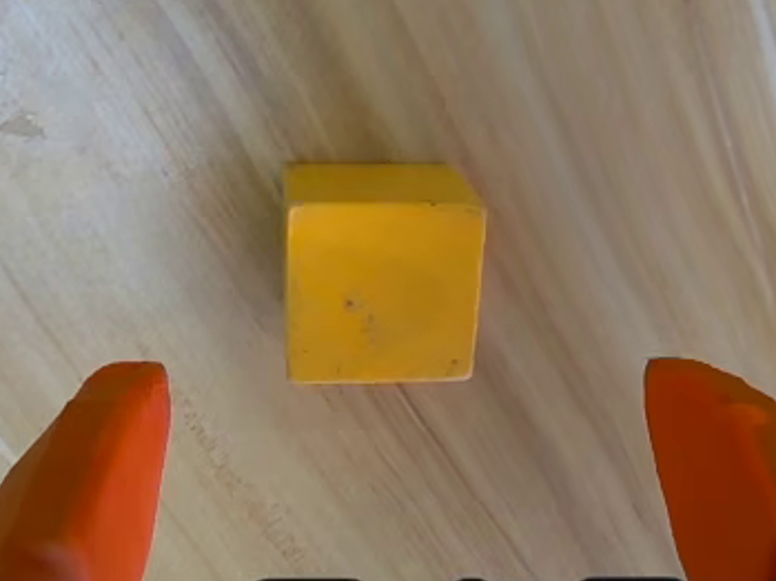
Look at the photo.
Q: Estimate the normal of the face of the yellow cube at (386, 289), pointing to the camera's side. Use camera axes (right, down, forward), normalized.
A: x=0.14, y=0.33, z=-0.93
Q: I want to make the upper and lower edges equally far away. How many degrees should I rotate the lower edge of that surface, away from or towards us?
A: Turn it 20° towards us.
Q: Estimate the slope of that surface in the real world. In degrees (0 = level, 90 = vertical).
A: 1°.
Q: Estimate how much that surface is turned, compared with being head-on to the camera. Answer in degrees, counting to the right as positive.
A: 9
